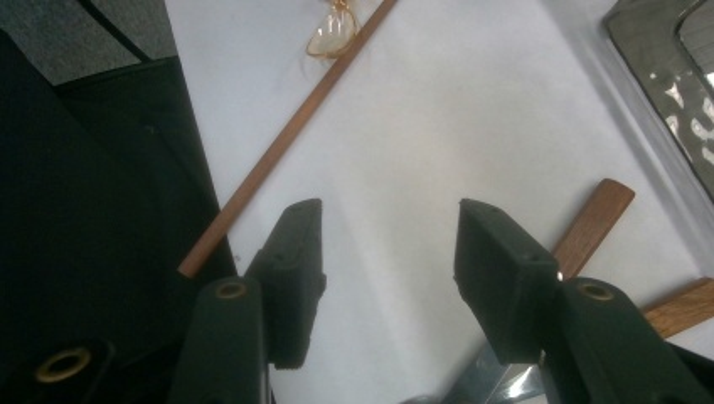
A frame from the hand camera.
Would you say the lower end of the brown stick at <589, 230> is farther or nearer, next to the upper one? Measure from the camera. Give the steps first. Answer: Ends: lower <558, 274>; upper <622, 183>
Axis, upper to lower (right, down, forward): (-0.65, 0.73, -0.19)
Result: nearer
